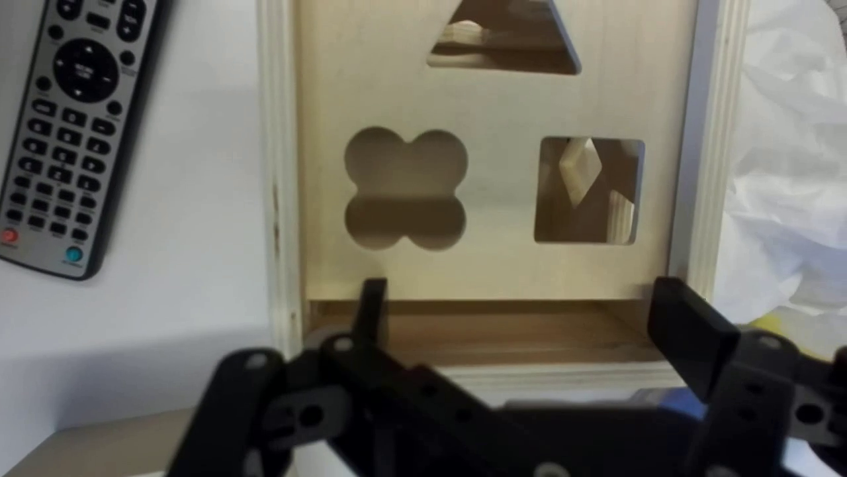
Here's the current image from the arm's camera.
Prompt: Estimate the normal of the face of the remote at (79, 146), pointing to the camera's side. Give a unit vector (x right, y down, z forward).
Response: (0.09, 0.17, -0.98)

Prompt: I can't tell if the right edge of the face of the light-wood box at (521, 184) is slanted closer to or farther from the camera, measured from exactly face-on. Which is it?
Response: Farther from the camera.

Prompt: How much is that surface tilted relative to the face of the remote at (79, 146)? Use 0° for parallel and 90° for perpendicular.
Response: 1 deg.

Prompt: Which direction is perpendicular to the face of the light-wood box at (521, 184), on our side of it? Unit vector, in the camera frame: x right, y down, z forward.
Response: (0.10, 0.18, -0.98)

